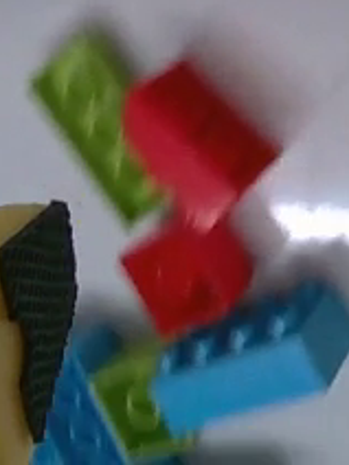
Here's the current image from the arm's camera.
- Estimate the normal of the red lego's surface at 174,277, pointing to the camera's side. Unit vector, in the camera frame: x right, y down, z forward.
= [-0.46, 0.41, -0.79]
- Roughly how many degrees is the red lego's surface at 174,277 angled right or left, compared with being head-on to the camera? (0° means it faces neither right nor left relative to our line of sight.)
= 31 degrees left
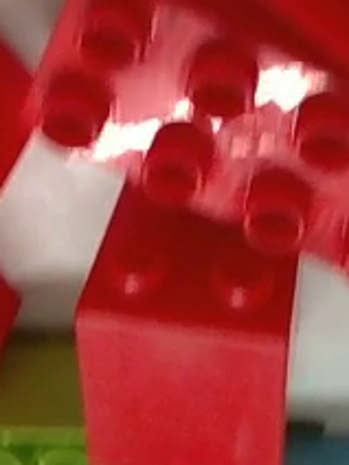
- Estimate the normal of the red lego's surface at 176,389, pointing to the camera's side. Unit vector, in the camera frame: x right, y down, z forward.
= [-0.20, 0.70, -0.68]
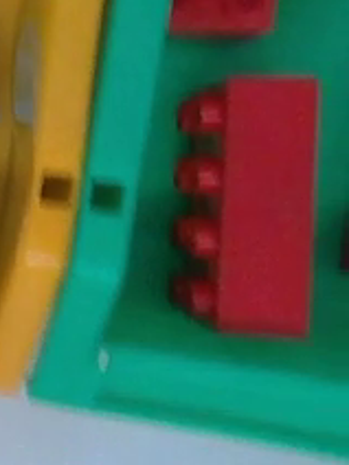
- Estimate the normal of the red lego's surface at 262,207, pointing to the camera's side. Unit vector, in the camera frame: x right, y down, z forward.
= [0.22, 0.01, -0.97]
